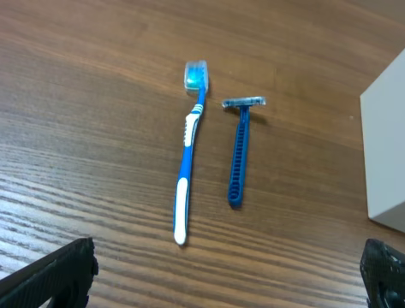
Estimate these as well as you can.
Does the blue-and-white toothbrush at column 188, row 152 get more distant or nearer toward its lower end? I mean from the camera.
nearer
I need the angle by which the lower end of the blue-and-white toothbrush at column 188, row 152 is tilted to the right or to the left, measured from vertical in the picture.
to the left by 8°
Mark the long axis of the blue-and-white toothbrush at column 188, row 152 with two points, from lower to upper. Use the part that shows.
column 176, row 244 and column 201, row 60
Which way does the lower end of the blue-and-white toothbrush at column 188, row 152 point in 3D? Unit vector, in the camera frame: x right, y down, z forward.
(-0.08, 0.83, -0.55)
